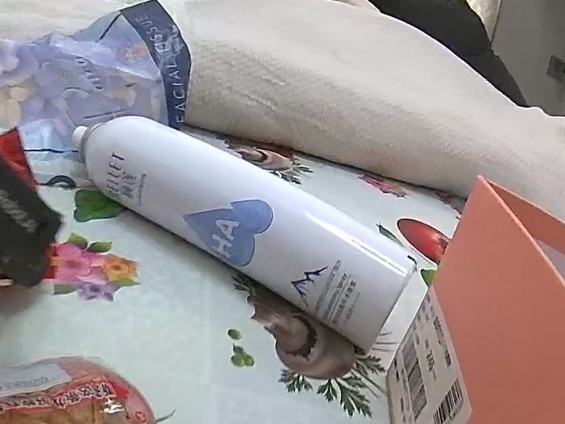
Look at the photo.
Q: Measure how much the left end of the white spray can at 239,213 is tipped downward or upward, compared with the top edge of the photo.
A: Upward by 29 degrees
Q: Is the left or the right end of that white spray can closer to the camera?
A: The right end
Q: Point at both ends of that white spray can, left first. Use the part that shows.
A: 75,131 and 393,309
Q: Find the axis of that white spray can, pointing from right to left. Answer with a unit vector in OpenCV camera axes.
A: [-0.85, -0.45, 0.27]
